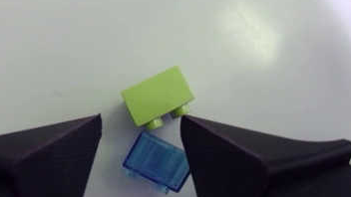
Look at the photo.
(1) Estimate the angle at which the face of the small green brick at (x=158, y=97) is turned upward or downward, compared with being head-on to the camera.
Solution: up by 4°
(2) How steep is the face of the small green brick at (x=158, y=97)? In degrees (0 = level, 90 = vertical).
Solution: 2°
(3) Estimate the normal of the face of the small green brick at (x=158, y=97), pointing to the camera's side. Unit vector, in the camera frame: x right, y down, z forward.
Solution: x=0.09, y=-0.06, z=-0.99
